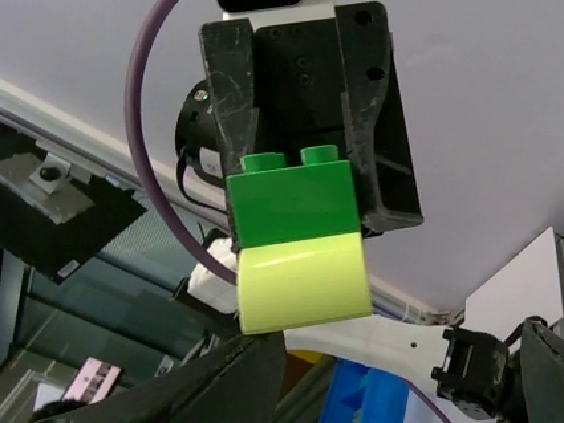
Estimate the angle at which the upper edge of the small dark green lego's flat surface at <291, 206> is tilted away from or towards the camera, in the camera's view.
0 degrees
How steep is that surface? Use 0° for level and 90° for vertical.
76 degrees
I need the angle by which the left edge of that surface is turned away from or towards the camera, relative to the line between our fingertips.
2 degrees towards the camera
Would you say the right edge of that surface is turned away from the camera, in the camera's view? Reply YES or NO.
NO
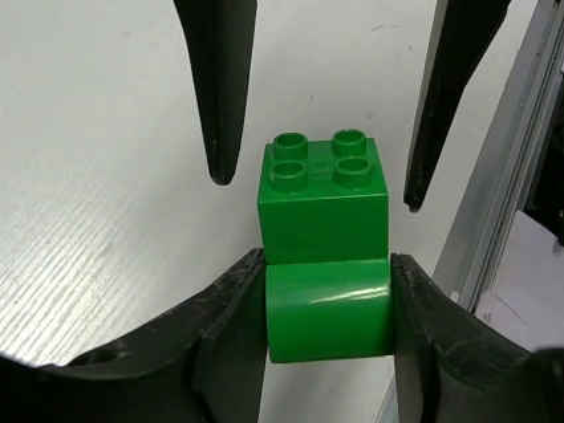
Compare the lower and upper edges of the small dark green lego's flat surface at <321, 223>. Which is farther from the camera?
The lower edge
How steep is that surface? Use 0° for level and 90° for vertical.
55 degrees
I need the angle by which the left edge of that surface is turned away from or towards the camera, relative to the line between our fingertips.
5 degrees towards the camera
